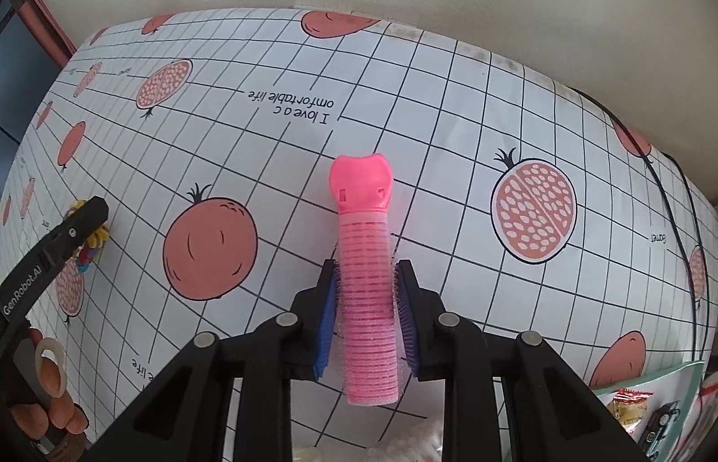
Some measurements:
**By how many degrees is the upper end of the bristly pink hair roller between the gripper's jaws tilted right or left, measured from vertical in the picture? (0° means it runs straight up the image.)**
3 degrees left.

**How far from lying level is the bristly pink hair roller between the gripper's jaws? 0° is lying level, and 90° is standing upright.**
5 degrees.

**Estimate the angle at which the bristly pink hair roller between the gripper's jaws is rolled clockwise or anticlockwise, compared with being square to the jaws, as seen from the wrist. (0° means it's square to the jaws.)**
4 degrees anticlockwise.

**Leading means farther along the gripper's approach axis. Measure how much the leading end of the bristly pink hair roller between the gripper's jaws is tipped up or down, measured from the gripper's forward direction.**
60 degrees up.

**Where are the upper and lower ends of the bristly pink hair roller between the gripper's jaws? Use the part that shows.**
(359, 154) and (372, 405)

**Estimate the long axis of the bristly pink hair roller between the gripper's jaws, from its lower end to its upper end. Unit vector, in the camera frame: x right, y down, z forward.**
x=-0.05, y=-0.99, z=0.14

